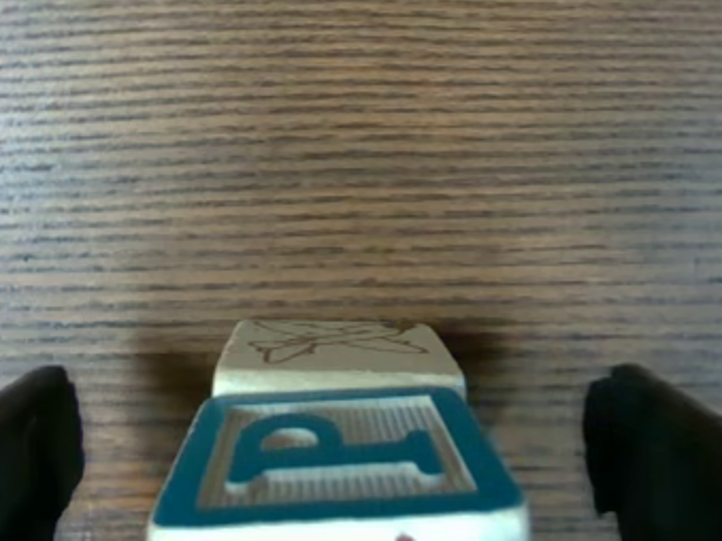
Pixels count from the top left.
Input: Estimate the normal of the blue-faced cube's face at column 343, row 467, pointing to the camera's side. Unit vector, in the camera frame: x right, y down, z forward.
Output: [-0.03, -0.98, -0.18]
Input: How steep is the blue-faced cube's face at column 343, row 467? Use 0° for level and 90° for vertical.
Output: 89 deg
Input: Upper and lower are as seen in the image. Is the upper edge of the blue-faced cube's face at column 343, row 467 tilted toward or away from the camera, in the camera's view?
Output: away from the camera
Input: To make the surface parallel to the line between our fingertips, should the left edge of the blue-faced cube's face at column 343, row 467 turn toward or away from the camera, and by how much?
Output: turn it 3 deg toward the camera
